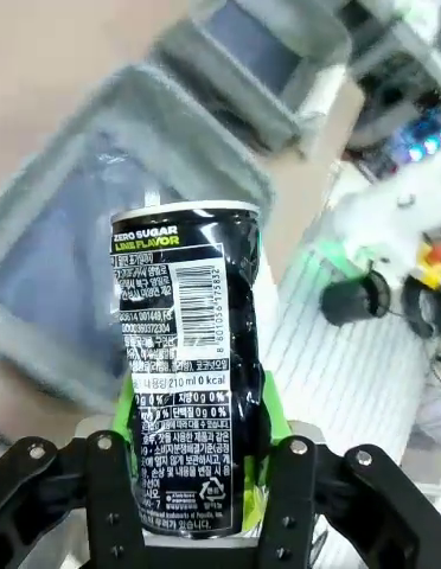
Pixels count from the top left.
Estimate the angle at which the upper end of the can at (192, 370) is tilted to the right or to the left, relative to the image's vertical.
4 degrees to the left
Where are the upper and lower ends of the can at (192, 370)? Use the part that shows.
(178, 202) and (204, 537)
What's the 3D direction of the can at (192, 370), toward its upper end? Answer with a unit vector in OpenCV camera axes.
x=-0.08, y=-1.00, z=-0.04
